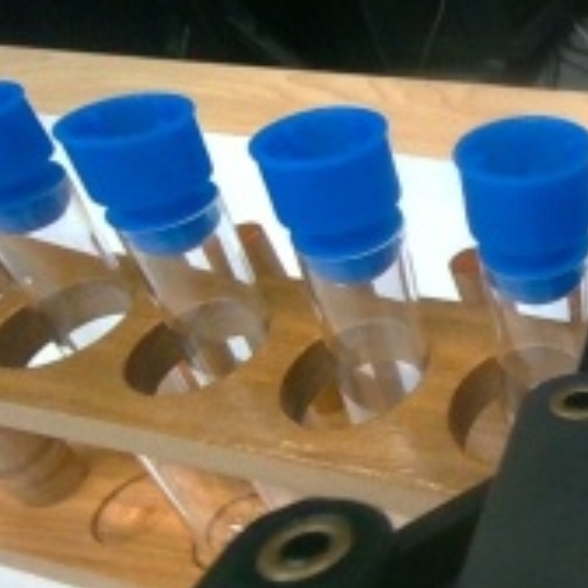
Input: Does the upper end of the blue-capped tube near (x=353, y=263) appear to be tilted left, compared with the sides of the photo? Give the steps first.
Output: Ends: upper (x=309, y=110); lower (x=396, y=410)
Result: Yep
